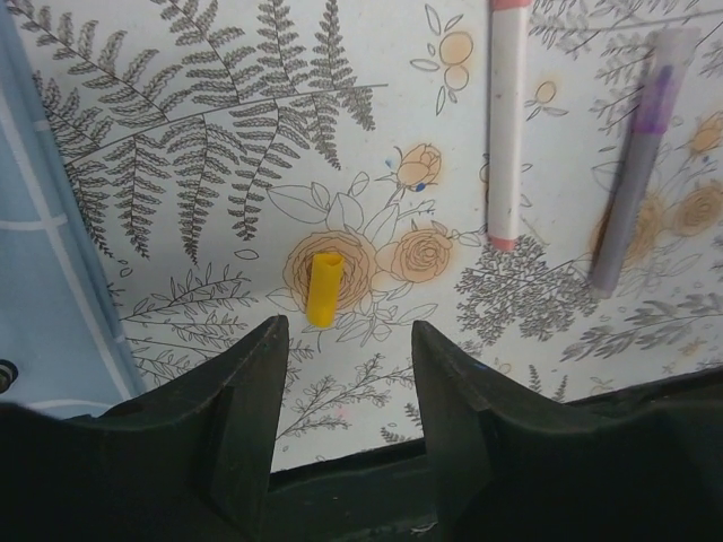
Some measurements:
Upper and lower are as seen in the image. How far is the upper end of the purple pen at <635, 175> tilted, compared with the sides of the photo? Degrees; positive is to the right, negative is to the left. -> 17
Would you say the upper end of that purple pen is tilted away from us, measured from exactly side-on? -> nope
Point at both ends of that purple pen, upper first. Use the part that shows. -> <679, 29> and <599, 298>
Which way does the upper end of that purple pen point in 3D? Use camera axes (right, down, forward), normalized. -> [0.04, -0.91, -0.41]
